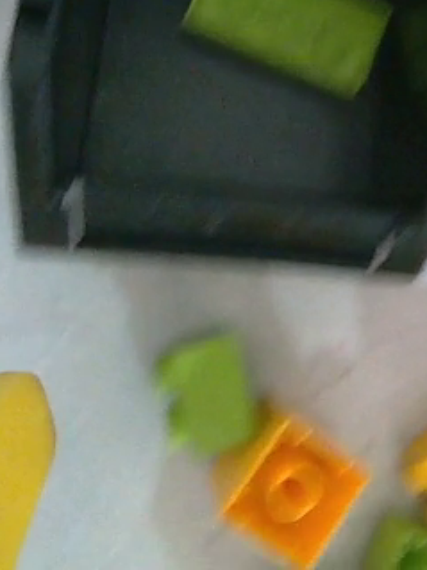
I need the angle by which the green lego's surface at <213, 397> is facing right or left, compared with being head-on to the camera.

Right by 4°

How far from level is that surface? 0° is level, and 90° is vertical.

3°

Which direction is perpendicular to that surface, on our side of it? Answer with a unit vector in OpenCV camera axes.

(0.06, 0.03, -1.00)

